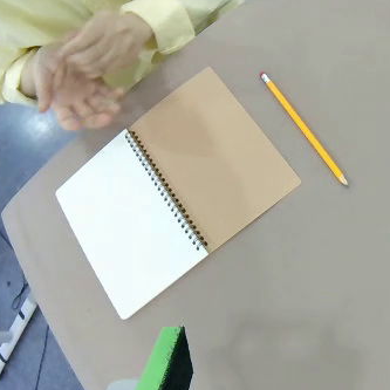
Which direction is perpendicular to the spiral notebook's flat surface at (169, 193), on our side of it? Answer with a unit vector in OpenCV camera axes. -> (-0.35, -0.21, -0.92)
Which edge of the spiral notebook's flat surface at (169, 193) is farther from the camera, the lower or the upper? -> Upper.
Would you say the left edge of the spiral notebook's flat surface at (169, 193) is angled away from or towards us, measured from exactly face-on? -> Away.
